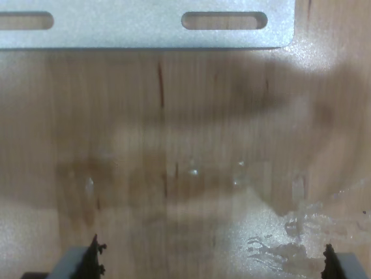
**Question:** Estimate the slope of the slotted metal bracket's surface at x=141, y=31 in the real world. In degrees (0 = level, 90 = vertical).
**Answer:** 2°

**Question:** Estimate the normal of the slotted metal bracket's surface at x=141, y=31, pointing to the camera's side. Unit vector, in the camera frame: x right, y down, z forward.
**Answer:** (0.02, 0.21, -0.98)

